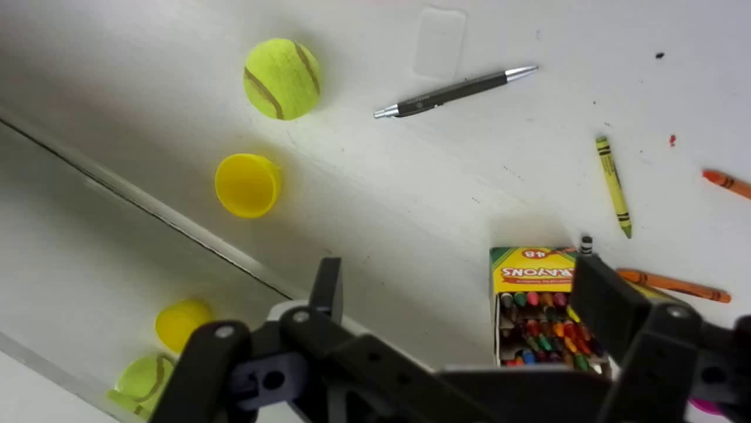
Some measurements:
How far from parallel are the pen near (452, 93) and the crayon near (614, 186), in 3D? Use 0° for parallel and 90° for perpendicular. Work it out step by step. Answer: Ends: right (538, 65); left (374, 118)
Axis, left to right (right, down, forward): [0.93, -0.24, -0.27]
Other ends: upper (600, 136); lower (629, 238)
Other axis, lower to upper: [-0.39, -0.89, -0.24]
Result: 85°.
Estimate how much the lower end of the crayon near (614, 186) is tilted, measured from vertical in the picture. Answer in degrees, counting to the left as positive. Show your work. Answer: Ends: lower (629, 238); upper (600, 136)
Result: -16
